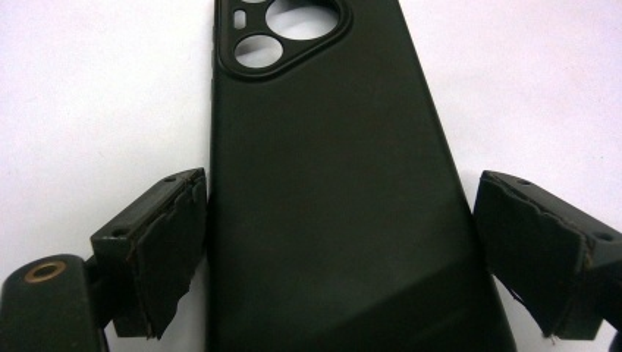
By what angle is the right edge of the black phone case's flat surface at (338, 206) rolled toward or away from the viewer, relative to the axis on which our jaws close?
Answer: 2 deg toward.
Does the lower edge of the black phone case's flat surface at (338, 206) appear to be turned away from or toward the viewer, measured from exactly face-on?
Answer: Toward.
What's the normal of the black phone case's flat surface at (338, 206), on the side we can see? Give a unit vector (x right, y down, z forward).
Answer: x=-0.04, y=-0.41, z=-0.91
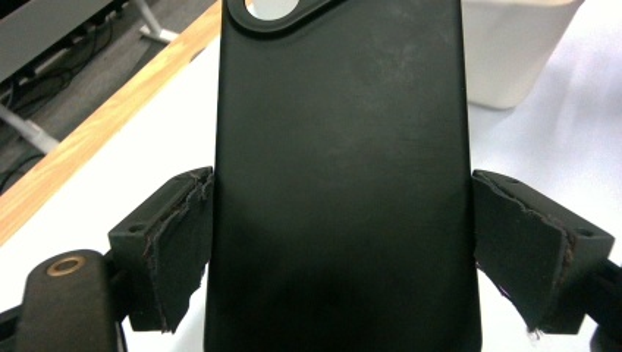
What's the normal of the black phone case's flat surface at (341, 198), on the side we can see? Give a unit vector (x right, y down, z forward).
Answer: x=-0.02, y=-0.18, z=-0.98
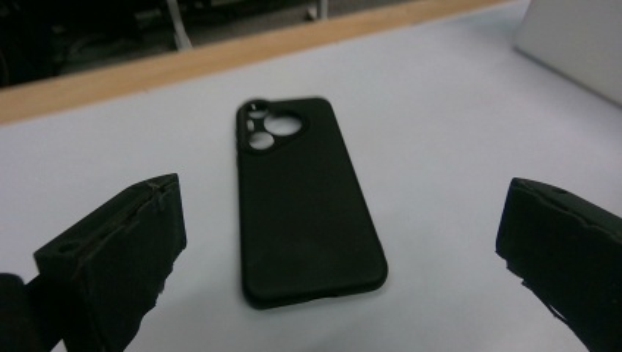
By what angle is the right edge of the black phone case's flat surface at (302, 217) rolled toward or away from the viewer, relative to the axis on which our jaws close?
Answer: 1 deg away.
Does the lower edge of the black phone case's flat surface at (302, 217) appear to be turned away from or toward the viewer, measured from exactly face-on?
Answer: Toward.
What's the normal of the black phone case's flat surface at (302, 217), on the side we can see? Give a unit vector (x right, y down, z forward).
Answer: x=0.03, y=-0.65, z=-0.76
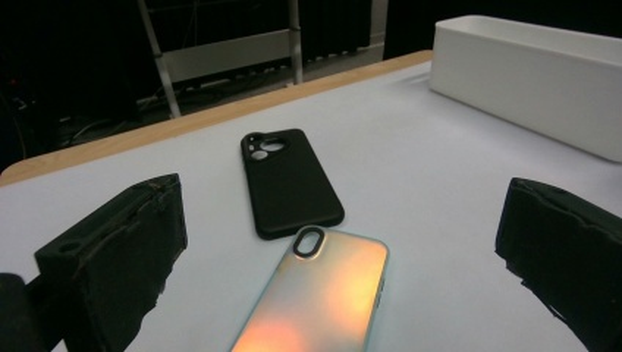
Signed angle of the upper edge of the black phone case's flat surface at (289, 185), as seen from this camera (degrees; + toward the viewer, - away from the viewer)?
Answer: -51
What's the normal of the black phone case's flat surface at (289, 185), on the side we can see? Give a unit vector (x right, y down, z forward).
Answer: x=-0.02, y=-0.79, z=-0.61
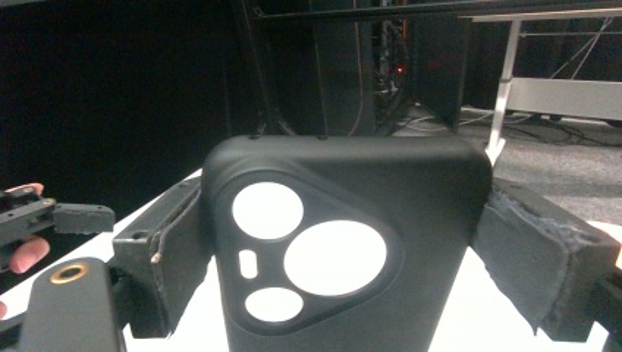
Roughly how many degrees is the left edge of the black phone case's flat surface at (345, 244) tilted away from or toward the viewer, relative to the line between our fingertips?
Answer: 4 deg toward.
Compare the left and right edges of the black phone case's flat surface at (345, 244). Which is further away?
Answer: Right.
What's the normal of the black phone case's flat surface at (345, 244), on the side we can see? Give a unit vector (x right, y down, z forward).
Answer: x=0.07, y=0.36, z=-0.93
